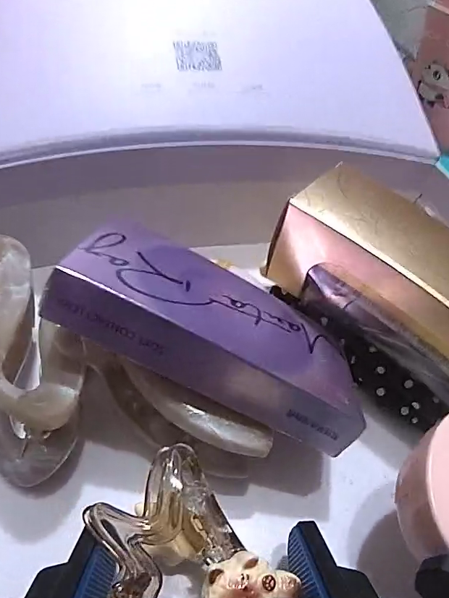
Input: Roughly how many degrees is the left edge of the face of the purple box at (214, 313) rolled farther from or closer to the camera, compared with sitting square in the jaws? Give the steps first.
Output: Normal (right, down, forward): (0.49, -0.77, -0.42)
Line between the fingertips: (1.00, 0.02, 0.07)
Result: 26° closer
